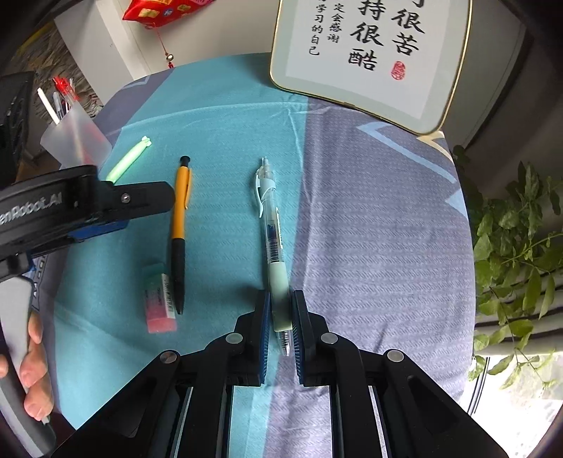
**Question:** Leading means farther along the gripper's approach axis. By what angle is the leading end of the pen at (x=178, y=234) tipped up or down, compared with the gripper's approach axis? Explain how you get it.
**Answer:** Ends: upper (x=186, y=156); lower (x=179, y=314)
Axis, lower to upper (right, down, forward): (-0.15, -0.90, 0.42)
Fingers: (-0.01, -0.20, 0.98)
Result: up by 53 deg

